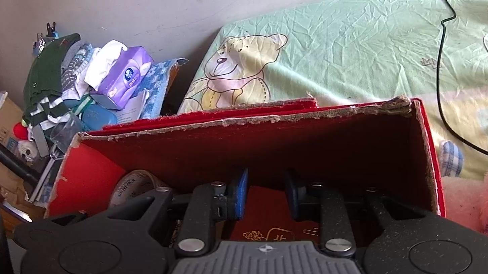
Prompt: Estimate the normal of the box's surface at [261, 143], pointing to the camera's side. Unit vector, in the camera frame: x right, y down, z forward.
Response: (-0.21, 0.82, -0.53)

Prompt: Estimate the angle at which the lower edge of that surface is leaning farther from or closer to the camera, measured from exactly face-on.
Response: Farther by 58°.

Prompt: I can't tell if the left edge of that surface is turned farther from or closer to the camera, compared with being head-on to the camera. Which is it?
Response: Farther.

